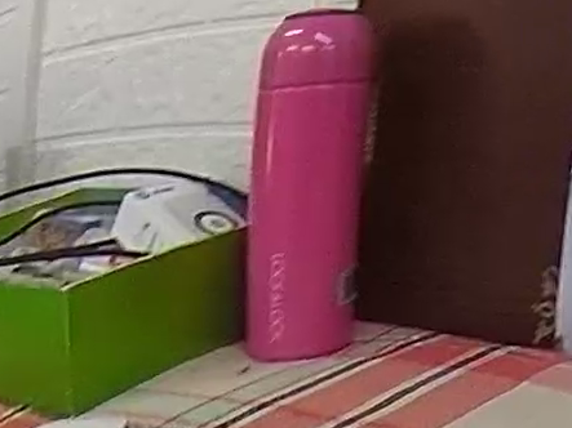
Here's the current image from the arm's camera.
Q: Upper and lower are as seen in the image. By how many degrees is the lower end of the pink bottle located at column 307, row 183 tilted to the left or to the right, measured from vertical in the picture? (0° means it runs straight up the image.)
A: Left by 5°.
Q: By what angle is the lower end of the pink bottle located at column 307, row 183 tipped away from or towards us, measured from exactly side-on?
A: Away by 4°.
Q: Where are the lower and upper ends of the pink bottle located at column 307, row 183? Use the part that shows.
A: column 298, row 358 and column 331, row 10
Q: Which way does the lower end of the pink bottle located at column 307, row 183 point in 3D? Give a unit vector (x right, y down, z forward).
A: x=0.01, y=1.00, z=0.09
